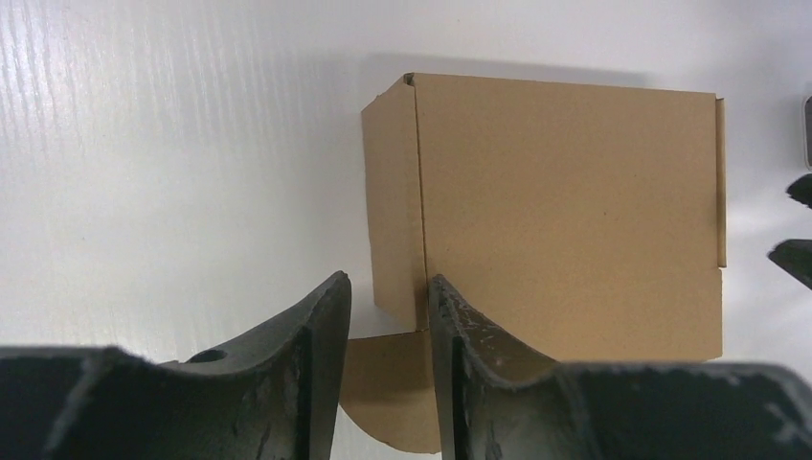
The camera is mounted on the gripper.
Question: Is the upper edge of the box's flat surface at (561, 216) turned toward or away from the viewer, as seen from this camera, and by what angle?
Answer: toward the viewer by 2°

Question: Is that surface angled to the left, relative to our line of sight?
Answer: no

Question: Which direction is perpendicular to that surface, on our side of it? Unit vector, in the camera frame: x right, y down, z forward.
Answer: x=0.37, y=0.05, z=-0.93

